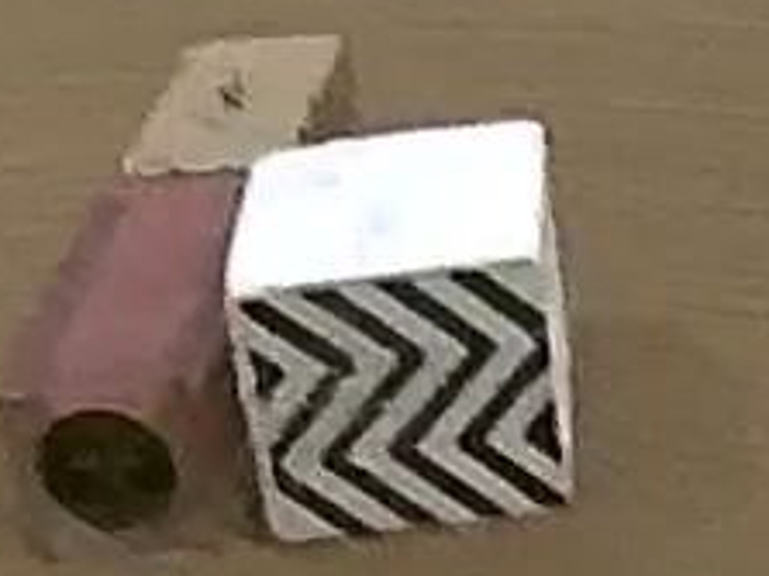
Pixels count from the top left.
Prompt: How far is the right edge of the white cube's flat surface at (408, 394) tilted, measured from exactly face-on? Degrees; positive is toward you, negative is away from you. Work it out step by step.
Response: Normal (right, down, forward): (-0.05, 0.43, -0.90)
Result: 3

